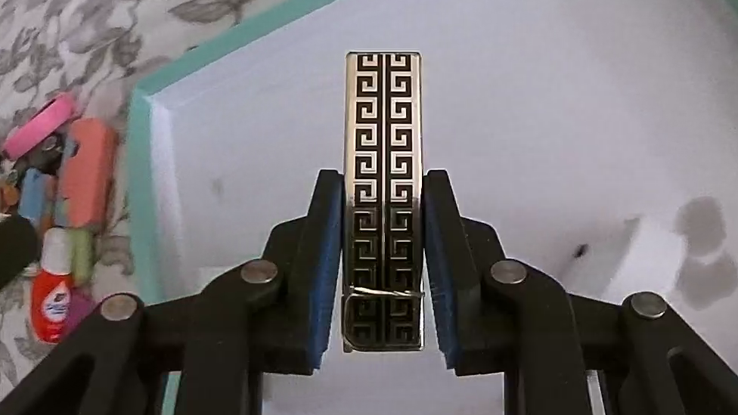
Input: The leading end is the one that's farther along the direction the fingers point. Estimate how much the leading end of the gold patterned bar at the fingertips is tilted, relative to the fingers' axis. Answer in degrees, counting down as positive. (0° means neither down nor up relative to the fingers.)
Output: -53
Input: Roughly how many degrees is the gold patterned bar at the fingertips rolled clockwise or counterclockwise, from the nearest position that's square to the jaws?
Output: 1 degree clockwise.
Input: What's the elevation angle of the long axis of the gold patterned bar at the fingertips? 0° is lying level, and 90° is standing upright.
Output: 8 degrees.
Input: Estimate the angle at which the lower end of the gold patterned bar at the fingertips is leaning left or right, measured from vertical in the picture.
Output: 1 degree left.
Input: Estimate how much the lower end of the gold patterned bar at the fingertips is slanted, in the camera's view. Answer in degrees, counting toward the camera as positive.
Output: 5
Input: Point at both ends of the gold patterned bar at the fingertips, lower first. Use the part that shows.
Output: 380,352 and 382,52
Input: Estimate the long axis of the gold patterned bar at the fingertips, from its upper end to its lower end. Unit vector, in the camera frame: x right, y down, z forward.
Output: [-0.01, 1.00, -0.07]
